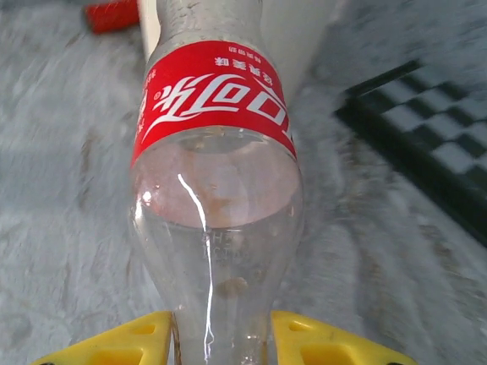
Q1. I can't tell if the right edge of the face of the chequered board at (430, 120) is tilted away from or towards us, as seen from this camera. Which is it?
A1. away from us

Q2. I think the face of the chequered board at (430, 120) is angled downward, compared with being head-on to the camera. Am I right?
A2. no

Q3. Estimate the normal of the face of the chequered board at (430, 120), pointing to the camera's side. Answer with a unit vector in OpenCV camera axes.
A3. x=0.18, y=-0.59, z=-0.78

